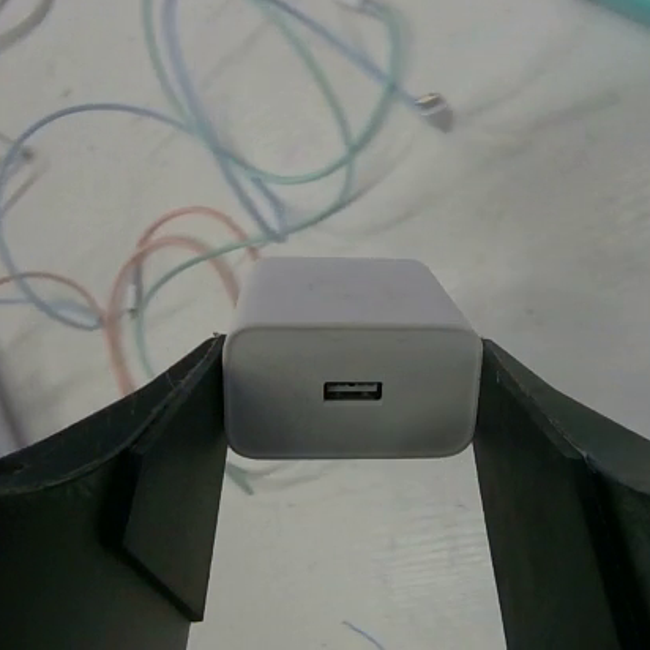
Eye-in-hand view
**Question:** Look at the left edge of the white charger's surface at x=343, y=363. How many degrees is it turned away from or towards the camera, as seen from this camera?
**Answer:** away from the camera by 1 degree

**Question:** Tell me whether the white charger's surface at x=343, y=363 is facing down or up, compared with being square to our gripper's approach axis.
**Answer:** up

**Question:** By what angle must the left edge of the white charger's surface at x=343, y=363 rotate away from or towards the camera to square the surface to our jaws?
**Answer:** turn it away from the camera by 1 degree

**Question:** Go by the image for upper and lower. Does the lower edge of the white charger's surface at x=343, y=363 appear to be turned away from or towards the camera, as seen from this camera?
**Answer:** away from the camera

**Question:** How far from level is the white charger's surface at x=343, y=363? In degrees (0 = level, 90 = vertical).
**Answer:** 35 degrees

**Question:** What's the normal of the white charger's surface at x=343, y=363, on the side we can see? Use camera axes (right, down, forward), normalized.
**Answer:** x=-0.04, y=0.19, z=-0.98

